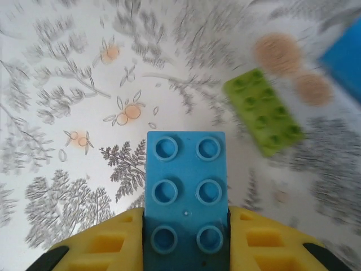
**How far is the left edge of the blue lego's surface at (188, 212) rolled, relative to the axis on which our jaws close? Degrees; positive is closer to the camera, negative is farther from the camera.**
0

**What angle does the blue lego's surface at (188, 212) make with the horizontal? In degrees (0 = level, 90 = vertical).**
4 degrees

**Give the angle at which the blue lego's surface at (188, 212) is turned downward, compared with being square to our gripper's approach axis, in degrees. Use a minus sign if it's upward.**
-37

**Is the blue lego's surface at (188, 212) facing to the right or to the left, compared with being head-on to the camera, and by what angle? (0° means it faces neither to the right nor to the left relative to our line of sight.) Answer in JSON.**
{"direction": "right", "degrees": 2}

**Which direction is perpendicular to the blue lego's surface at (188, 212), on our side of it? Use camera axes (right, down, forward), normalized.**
x=-0.01, y=-0.20, z=-0.98

